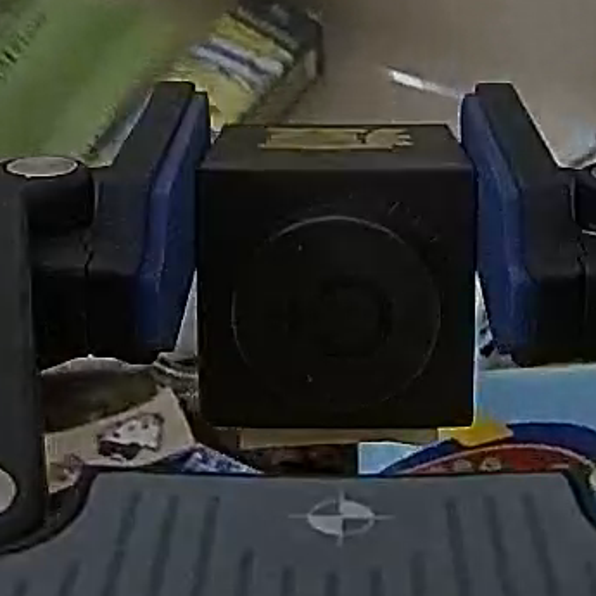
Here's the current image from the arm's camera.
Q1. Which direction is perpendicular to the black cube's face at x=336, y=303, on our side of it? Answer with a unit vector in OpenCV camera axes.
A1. [-0.03, 0.32, -0.95]

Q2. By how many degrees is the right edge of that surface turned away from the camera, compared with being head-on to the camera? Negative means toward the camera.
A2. 0

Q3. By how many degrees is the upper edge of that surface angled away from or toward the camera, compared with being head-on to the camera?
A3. Toward the camera by 19°.

